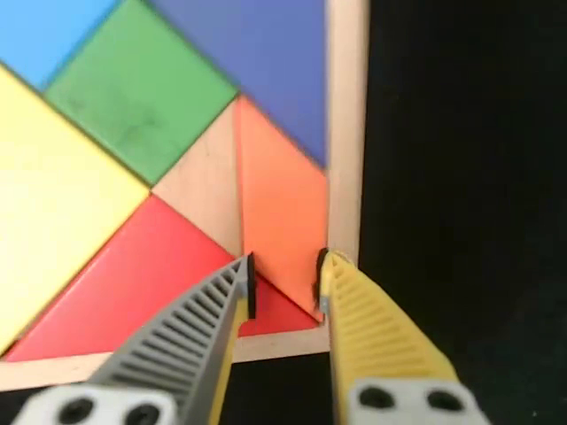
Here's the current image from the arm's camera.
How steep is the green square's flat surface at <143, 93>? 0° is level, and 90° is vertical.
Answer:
2°
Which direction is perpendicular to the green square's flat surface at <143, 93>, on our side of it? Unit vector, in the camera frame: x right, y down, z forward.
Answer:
(0.17, 0.27, -0.95)
